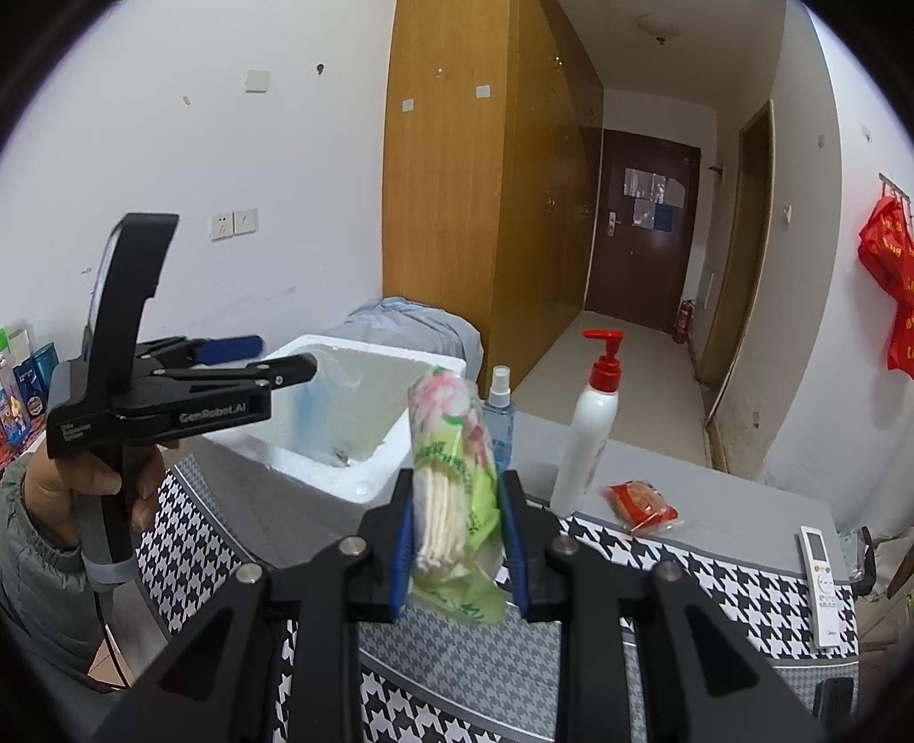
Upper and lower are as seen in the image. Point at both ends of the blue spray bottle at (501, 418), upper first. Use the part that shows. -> (498, 364) and (502, 472)
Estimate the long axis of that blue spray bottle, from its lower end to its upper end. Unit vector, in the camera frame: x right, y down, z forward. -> [-0.09, -0.91, -0.40]
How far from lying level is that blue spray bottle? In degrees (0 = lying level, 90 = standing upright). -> 81 degrees
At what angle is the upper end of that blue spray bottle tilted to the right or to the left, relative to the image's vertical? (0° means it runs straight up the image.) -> 2 degrees left
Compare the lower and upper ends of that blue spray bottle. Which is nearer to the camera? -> upper
